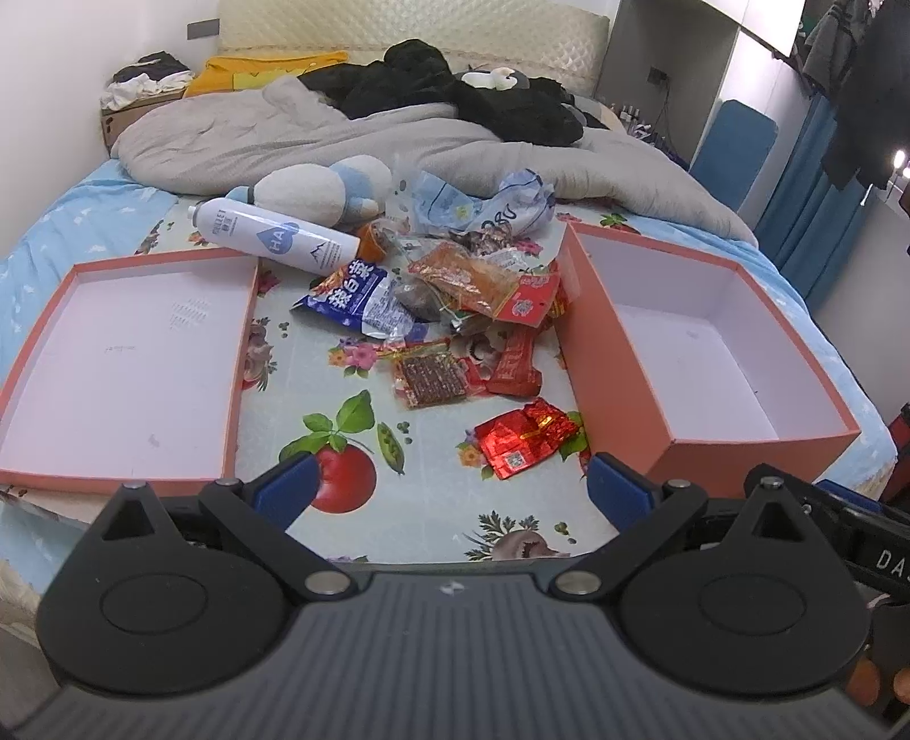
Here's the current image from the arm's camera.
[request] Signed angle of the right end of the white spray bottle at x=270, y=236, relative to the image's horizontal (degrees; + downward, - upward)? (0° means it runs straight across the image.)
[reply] 16
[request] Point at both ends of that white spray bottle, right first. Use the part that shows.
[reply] x=354, y=262 and x=188, y=213
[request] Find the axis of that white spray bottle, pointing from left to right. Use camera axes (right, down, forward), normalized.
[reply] x=0.91, y=0.26, z=0.33
